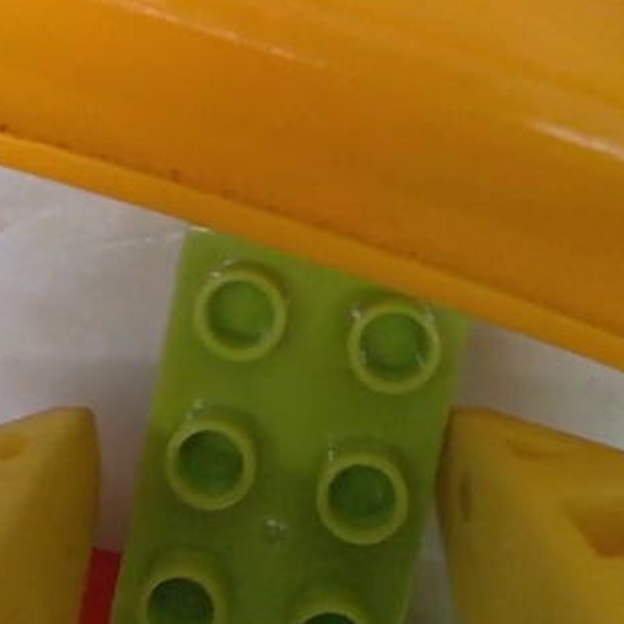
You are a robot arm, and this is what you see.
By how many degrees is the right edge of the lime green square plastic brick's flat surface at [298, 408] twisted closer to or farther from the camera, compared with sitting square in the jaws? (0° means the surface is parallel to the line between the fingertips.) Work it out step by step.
Normal (right, down, forward): [0.00, 0.17, -0.98]
Line between the fingertips: [1.00, -0.01, 0.06]
Result: closer by 4°
